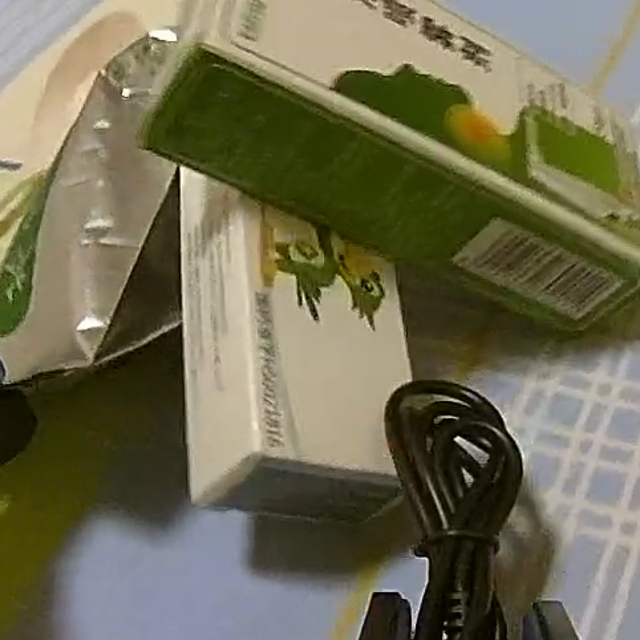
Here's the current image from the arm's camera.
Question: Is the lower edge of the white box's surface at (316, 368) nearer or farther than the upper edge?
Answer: nearer

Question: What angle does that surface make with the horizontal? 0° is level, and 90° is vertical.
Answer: 44 deg

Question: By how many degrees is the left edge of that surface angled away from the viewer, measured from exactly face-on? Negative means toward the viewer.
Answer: -35

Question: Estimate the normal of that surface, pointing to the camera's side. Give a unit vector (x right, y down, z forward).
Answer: [0.52, -0.45, -0.72]

